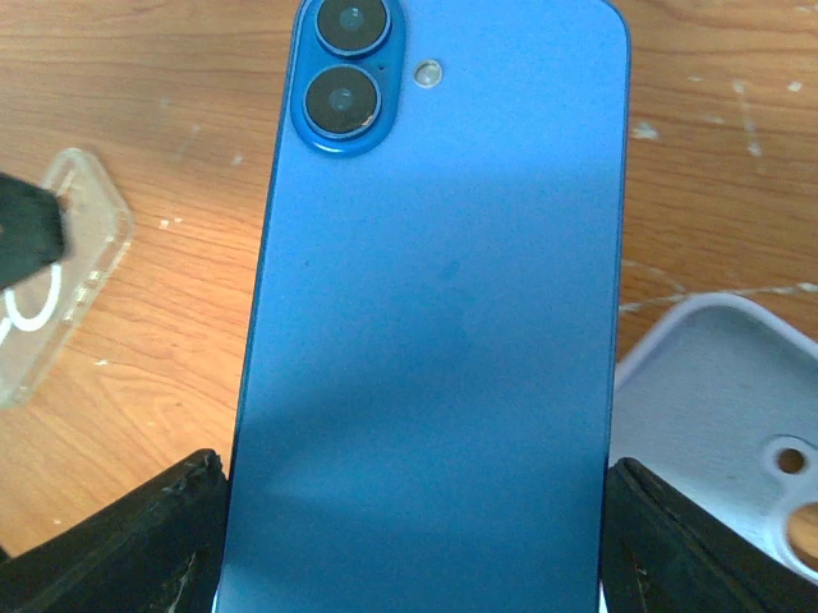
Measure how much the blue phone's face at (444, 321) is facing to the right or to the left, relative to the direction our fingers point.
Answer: left by 3 degrees
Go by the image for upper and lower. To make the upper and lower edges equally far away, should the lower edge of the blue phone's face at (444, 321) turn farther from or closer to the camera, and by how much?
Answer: turn it farther from the camera by 1 degree
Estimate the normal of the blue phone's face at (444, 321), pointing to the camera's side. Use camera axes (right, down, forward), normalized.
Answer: (-0.06, -0.05, -1.00)
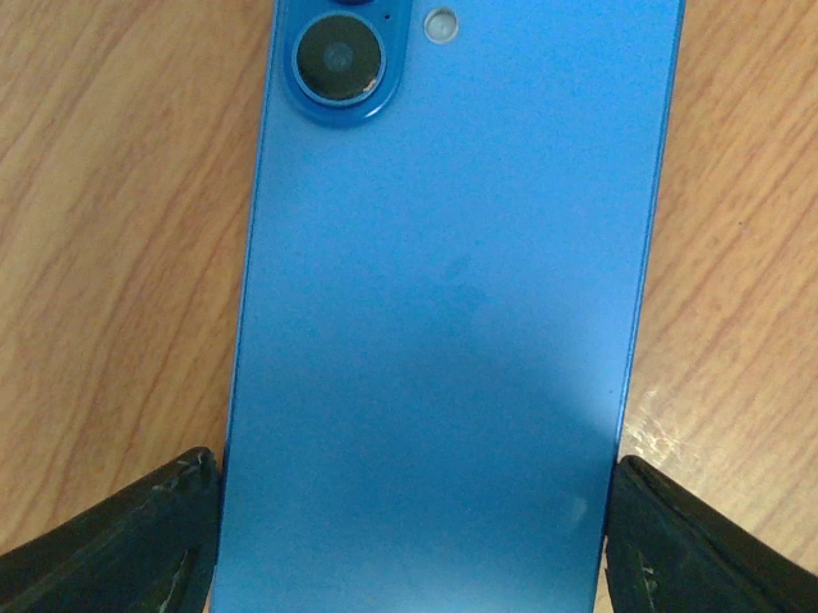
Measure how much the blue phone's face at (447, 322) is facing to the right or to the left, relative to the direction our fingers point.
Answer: right by 1 degree
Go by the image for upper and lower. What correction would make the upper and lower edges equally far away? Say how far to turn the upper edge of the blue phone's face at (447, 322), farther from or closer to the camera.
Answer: turn it farther from the camera by 6 degrees
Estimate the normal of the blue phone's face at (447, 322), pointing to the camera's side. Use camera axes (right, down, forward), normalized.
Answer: (-0.01, 0.07, -1.00)
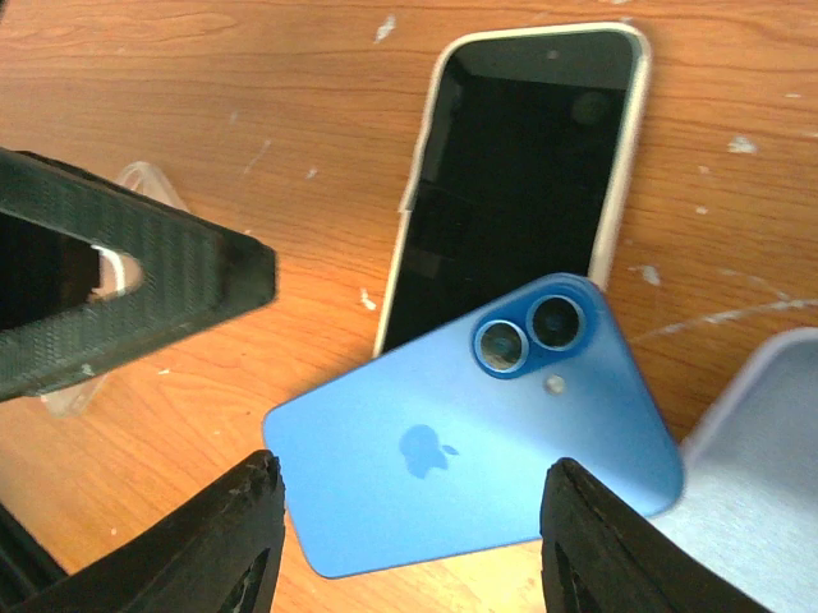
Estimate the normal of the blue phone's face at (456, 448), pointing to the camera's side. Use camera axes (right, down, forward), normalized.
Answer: (-0.51, 0.05, -0.86)
